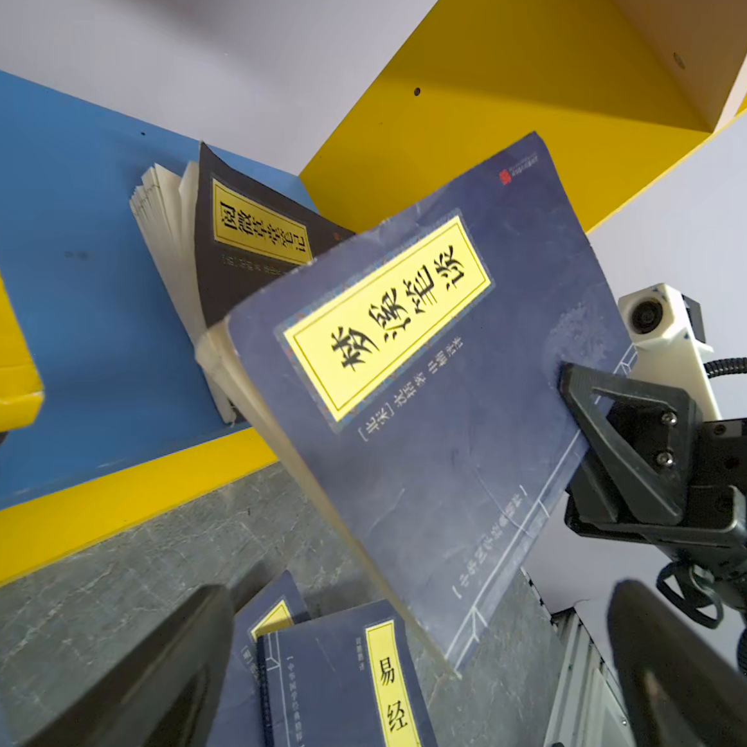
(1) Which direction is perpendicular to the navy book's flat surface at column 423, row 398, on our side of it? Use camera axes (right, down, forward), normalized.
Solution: x=0.58, y=-0.18, z=-0.80
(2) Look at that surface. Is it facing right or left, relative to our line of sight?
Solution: right
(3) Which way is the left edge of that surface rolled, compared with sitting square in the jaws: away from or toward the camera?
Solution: toward
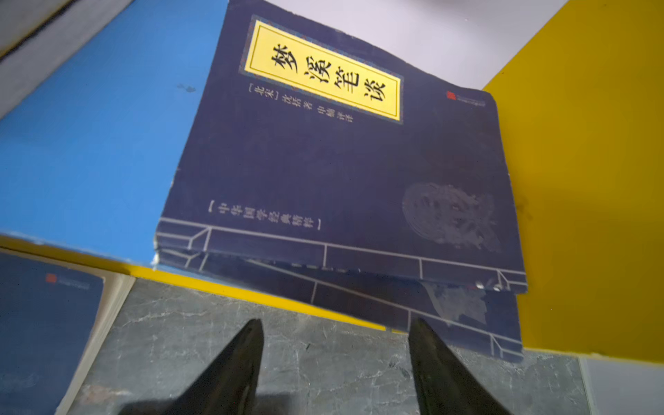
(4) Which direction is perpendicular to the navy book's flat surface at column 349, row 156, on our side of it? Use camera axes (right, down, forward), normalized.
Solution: x=0.26, y=-0.31, z=-0.91
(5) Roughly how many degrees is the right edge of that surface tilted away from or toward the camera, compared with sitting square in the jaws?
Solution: 16° away
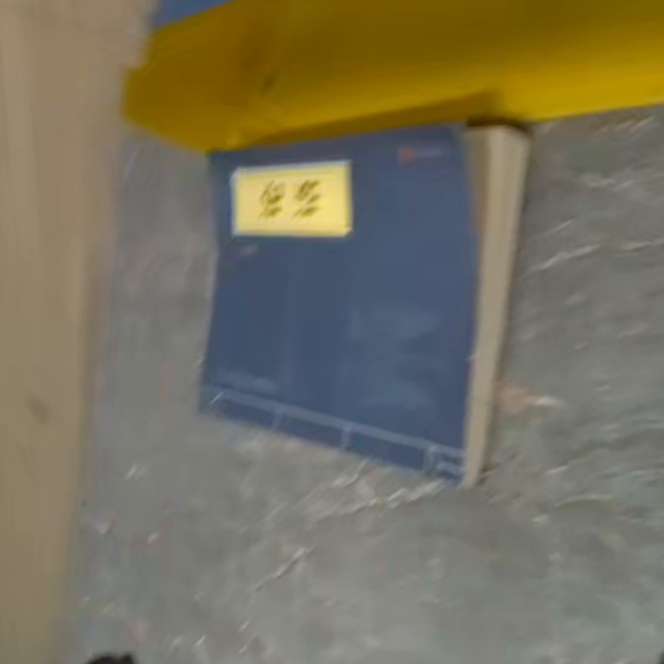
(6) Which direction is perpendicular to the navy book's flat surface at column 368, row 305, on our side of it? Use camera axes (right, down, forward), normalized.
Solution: x=-0.76, y=-0.05, z=-0.65
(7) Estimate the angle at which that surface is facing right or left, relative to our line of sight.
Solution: 47° left
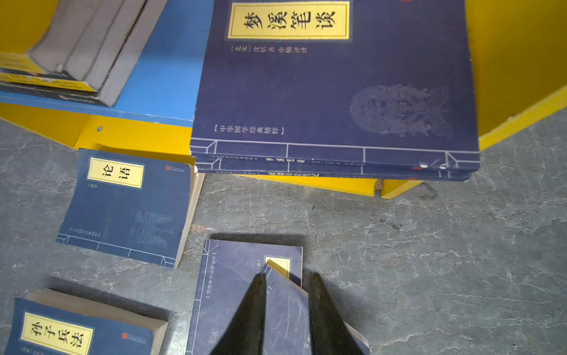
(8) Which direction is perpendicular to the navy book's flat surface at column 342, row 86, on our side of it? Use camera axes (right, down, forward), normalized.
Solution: x=-0.05, y=-0.23, z=-0.97
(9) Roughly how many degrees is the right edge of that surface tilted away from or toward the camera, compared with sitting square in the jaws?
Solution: 2° toward
